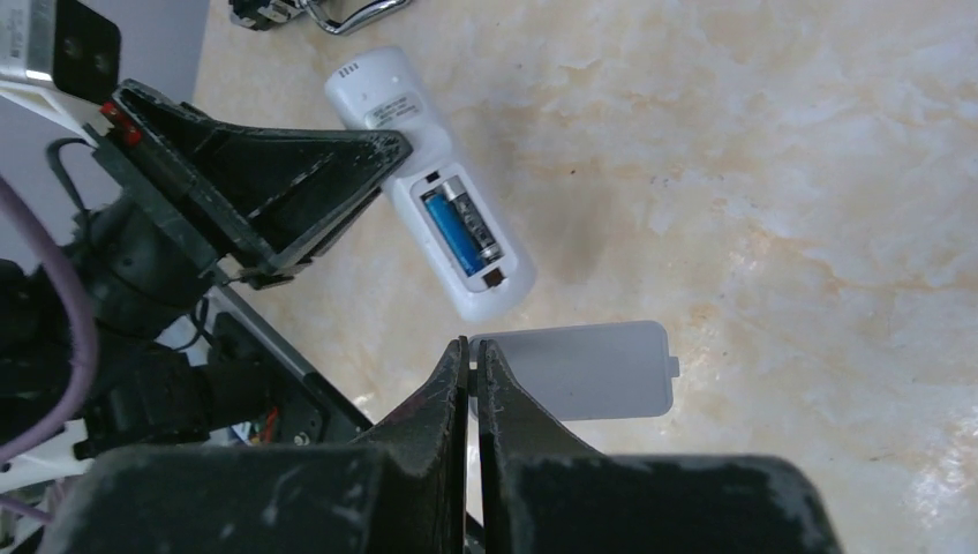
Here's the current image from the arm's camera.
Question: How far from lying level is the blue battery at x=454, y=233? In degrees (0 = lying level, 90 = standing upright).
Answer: 18°

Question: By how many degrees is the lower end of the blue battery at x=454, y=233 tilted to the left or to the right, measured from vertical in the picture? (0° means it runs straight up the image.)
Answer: Right by 31°

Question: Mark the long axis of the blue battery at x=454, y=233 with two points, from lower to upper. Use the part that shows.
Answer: x=478, y=271 and x=431, y=194

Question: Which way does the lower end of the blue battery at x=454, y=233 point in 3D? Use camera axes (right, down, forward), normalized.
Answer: x=0.51, y=0.86, z=0.06

